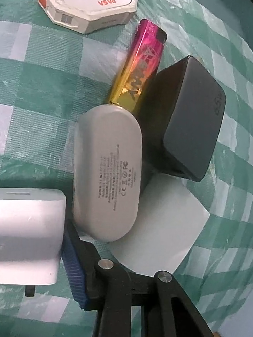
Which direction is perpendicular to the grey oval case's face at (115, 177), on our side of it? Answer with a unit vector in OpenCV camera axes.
x=0.42, y=0.12, z=-0.90

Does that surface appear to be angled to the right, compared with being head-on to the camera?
yep

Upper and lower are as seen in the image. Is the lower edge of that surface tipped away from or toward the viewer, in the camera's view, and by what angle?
away by 10 degrees

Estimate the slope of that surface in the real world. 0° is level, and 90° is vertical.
3 degrees

